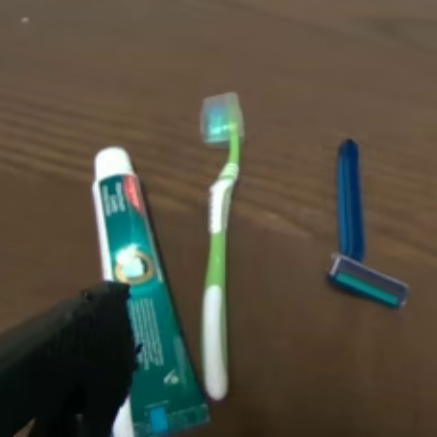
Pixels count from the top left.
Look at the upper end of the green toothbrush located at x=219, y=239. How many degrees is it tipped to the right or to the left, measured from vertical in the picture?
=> right by 4°
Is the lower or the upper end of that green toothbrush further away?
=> upper
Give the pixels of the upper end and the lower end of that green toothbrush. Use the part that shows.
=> x=229, y=93 and x=209, y=400
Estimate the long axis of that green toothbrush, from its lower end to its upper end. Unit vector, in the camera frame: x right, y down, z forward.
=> (0.03, -0.72, 0.70)
